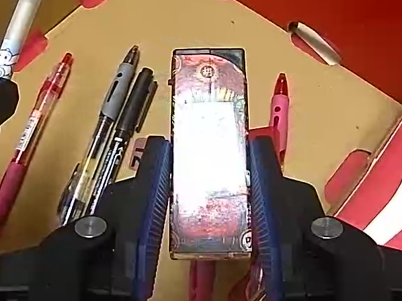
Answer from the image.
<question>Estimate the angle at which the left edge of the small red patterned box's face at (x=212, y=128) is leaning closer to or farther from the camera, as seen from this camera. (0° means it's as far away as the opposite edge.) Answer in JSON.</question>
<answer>{"direction": "farther", "degrees": 2}</answer>
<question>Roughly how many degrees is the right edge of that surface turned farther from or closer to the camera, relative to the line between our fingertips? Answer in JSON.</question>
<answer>{"direction": "closer", "degrees": 2}</answer>
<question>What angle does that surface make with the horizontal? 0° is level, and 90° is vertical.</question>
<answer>5 deg.</answer>
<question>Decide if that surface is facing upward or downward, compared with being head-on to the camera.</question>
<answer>Up.</answer>
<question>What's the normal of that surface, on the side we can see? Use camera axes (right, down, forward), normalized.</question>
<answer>(-0.05, -0.34, -0.94)</answer>
